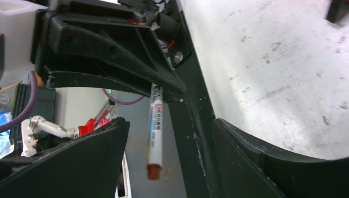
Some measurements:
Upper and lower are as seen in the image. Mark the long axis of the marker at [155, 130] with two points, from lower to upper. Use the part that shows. [154, 180] and [156, 84]
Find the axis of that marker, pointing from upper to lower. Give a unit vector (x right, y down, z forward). [0.06, 0.67, -0.74]
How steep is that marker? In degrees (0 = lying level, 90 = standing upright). 20 degrees.
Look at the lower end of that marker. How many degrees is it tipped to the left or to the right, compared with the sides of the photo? Left by 1 degree.
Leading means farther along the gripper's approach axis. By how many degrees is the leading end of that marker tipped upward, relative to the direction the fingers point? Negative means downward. -8
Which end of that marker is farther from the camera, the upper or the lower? Upper.
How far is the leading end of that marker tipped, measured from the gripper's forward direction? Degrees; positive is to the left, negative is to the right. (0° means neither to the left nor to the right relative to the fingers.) 3
